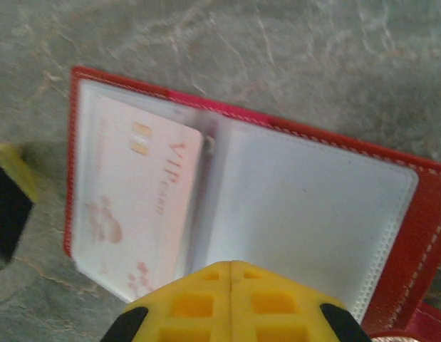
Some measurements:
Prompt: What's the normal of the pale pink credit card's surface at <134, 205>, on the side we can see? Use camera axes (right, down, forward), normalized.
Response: x=-0.51, y=0.16, z=-0.84

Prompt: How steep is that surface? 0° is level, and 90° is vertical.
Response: 1 degree

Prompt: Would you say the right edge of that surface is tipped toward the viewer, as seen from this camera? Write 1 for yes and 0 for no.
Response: 1

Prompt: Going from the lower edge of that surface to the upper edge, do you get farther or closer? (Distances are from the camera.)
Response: closer

